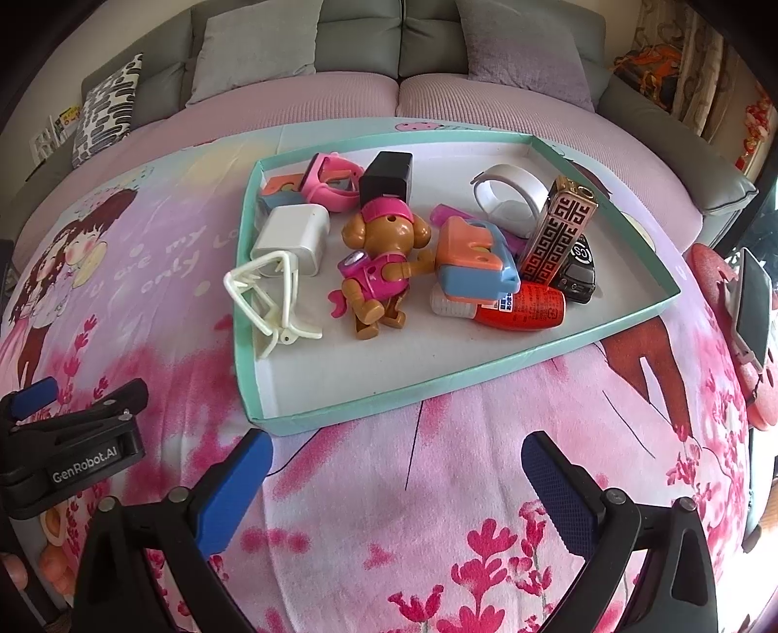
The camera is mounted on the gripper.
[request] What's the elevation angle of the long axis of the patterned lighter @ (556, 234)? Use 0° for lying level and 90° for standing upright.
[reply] 89°.
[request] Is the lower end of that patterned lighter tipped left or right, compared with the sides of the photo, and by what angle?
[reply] 27° left.
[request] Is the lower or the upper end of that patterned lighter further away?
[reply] The lower end.
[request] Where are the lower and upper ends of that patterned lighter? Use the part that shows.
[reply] (529, 284) and (580, 183)
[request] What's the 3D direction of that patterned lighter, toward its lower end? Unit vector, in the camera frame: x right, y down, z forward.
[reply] [0.01, 0.54, 0.84]
